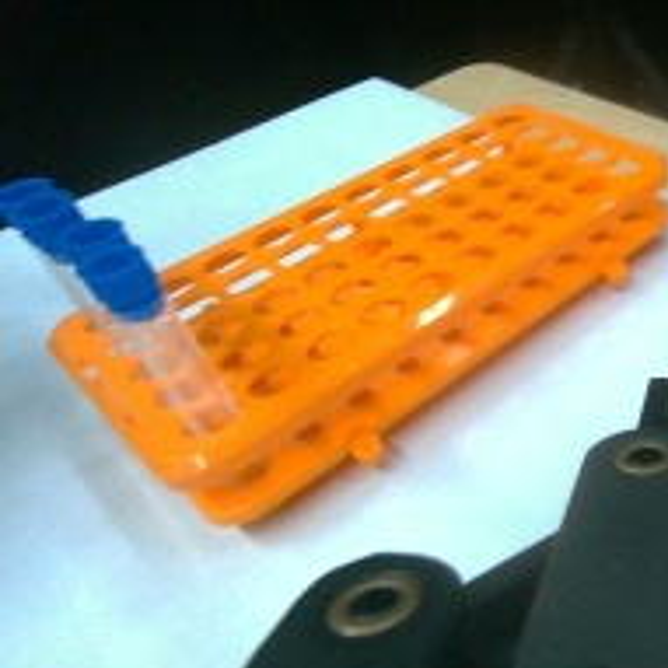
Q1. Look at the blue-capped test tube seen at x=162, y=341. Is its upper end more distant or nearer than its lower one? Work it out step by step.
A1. Ends: upper x=102, y=250; lower x=218, y=426
Axis, lower to upper (right, down, forward): (-0.28, -0.72, -0.64)
Result: Nearer

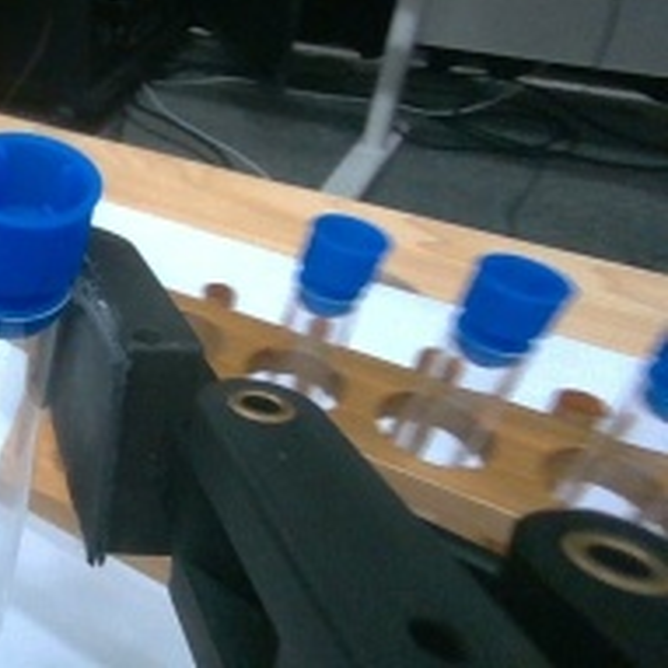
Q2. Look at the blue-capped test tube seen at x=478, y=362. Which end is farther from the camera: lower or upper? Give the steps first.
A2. Ends: lower x=422, y=457; upper x=537, y=262
Axis, upper to lower (right, down, forward): (-0.30, 0.75, 0.58)
Result: Lower

